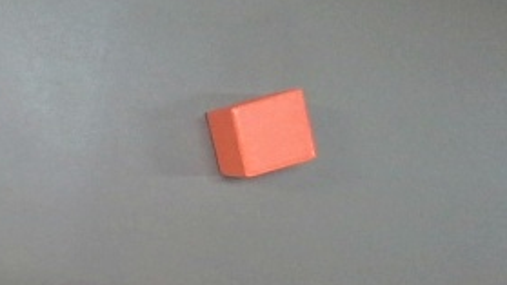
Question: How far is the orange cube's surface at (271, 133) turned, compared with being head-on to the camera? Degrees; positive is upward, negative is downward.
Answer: 1

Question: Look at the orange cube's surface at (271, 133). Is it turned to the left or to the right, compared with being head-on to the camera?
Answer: to the right

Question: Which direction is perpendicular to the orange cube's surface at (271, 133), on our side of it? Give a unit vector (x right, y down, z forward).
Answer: x=0.42, y=-0.01, z=-0.91

